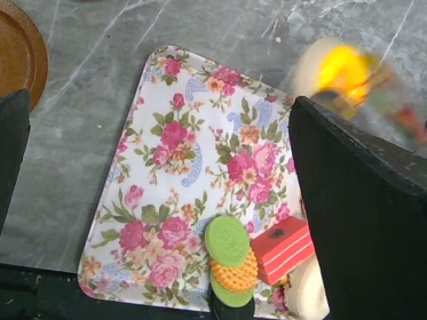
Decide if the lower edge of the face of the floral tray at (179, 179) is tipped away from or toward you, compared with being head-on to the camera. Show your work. Normal (right, down, forward): x=0.55, y=0.18, z=-0.82
Result: Away from me
